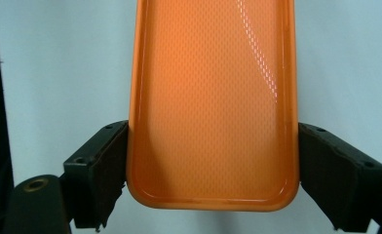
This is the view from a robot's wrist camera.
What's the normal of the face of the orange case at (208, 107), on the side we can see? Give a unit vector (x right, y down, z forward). x=-0.02, y=-0.16, z=-0.99
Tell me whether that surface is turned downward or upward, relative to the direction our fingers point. Up.
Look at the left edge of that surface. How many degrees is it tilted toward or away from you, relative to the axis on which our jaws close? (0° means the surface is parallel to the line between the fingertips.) Away by 2 degrees.
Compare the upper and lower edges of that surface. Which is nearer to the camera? Lower.
